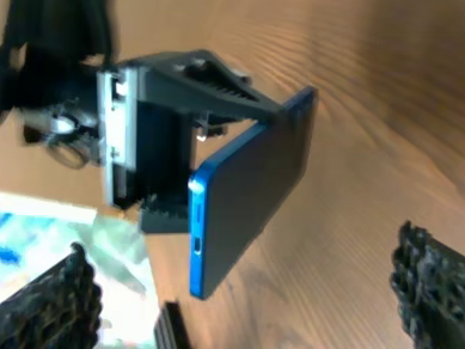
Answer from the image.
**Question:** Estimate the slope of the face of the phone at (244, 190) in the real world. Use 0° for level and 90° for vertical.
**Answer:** 50°.

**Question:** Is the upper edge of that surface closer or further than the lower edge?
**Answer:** Closer.

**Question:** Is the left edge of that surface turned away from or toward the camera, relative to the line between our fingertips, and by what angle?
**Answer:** Toward by 62°.

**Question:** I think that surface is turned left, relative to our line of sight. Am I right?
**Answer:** No.

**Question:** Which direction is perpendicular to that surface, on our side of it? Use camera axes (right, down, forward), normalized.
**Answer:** x=0.88, y=0.27, z=-0.40

